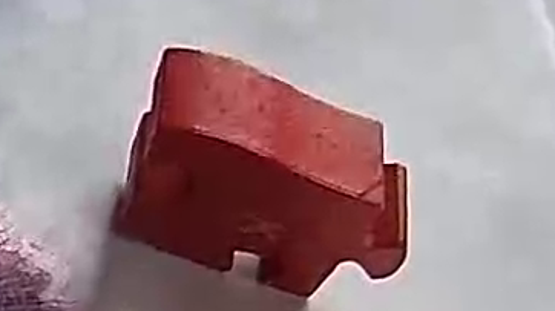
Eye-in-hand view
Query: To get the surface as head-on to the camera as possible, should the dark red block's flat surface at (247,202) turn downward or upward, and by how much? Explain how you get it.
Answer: Normal (right, down, forward): x=-0.07, y=0.78, z=-0.62
Result: Turn it 54 degrees upward.
